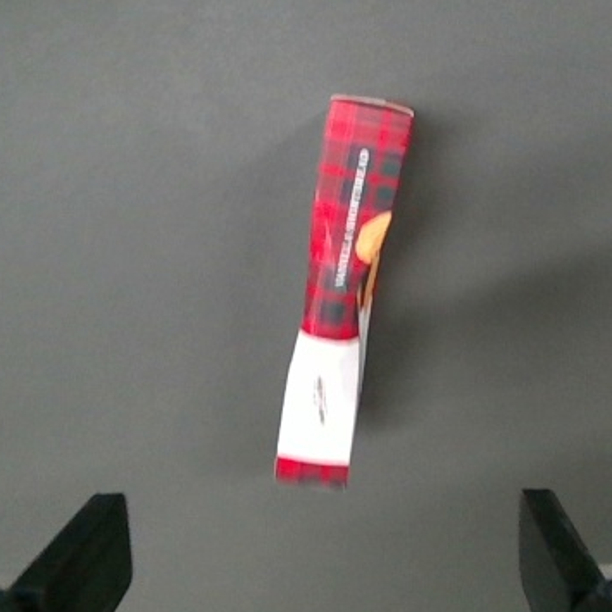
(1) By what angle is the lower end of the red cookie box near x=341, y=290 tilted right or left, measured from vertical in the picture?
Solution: 9° left
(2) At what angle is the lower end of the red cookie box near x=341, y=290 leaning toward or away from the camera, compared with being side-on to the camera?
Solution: 19° away from the camera
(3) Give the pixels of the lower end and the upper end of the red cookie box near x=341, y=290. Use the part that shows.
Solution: x=311, y=484 and x=370, y=98
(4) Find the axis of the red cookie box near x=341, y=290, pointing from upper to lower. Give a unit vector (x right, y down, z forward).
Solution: x=-0.13, y=0.94, z=0.33
